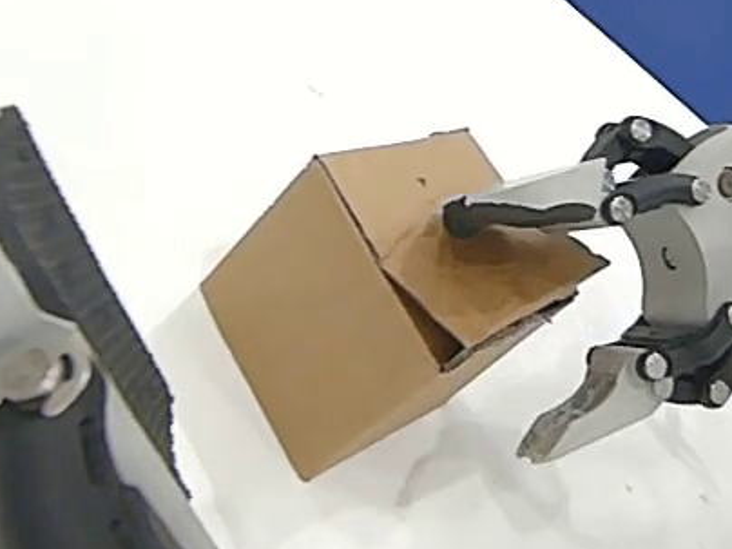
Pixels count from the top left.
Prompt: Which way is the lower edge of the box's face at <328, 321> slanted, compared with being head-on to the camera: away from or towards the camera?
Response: Away.

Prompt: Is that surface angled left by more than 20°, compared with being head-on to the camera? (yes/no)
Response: Yes.

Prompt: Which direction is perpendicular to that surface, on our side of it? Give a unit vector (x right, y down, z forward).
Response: [-0.63, 0.21, -0.75]

